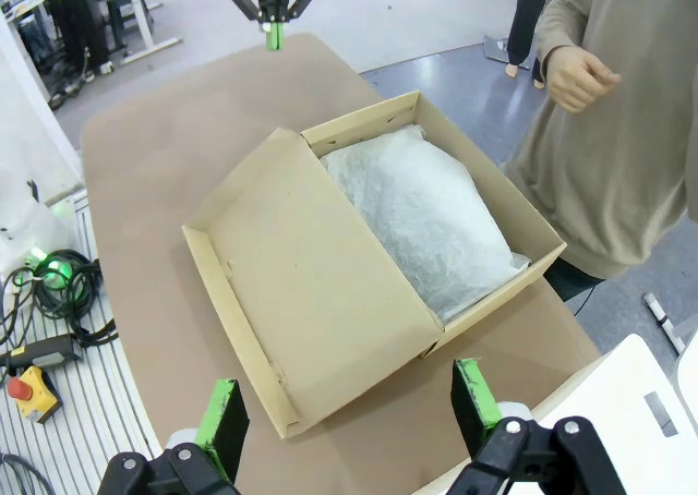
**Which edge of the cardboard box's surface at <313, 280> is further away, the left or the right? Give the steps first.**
Normal (right, down, forward): [-0.50, -0.13, -0.86]
Result: Left

